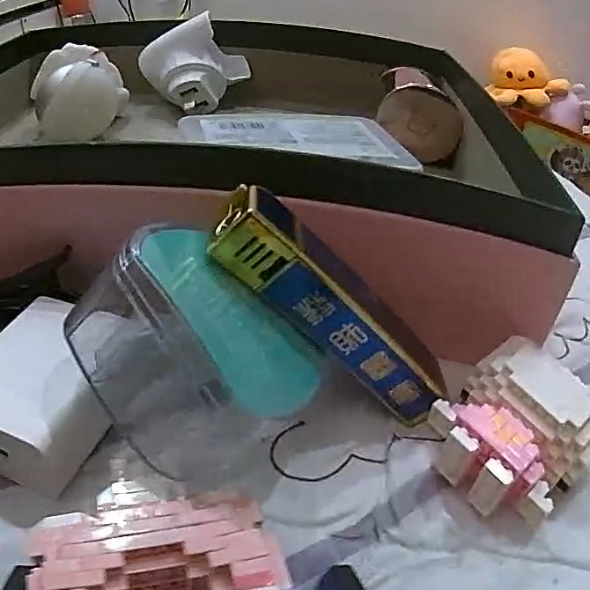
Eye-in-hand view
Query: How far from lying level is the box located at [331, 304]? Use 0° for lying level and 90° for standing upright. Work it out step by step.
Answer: Ends: right [436, 406]; left [219, 209]
Axis, left to right (right, down, forward): x=0.68, y=0.58, z=0.45
Up: x=0.10, y=-0.79, z=-0.61
Result: 41 degrees.
